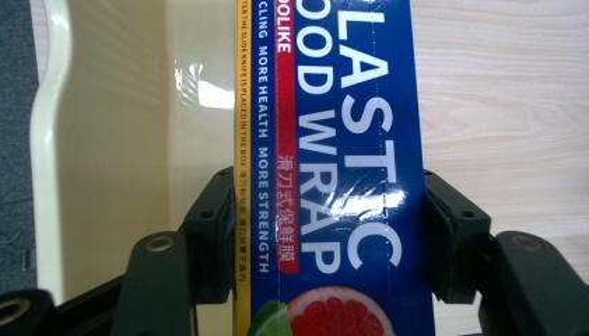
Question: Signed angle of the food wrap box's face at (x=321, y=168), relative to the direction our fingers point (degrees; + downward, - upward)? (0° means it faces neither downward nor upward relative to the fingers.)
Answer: -27

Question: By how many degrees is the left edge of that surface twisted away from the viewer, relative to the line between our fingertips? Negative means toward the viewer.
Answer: -4

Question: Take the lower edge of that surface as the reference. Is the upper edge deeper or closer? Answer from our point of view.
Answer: deeper

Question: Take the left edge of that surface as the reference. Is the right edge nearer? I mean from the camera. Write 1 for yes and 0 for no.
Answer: 0

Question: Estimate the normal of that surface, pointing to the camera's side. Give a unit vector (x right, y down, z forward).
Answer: (0.07, -0.15, -0.99)

